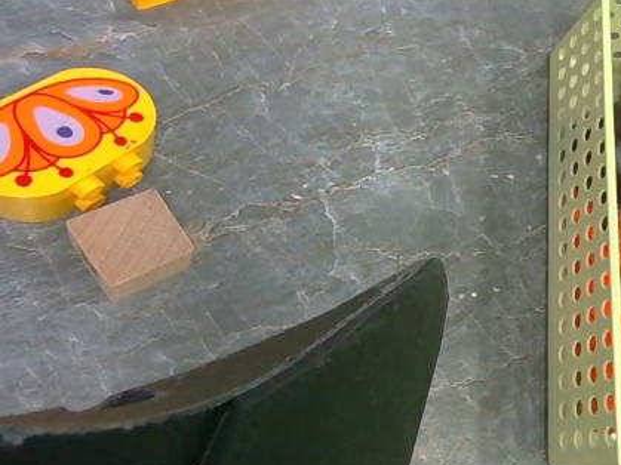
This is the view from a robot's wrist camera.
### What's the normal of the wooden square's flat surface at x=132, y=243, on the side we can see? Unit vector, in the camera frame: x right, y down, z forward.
x=0.12, y=-0.24, z=-0.96

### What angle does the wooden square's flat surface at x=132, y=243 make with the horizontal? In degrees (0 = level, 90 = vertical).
4°.

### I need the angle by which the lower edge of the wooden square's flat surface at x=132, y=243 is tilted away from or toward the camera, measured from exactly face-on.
Toward the camera by 13°.

